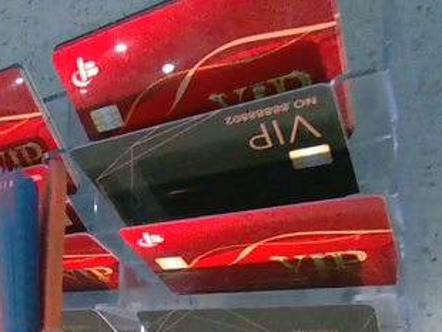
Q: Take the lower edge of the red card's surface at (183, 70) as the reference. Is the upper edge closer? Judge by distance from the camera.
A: yes
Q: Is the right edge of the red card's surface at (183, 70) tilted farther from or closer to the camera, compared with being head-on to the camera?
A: closer
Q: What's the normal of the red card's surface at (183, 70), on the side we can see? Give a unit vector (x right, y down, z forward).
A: [-0.22, 0.55, -0.81]
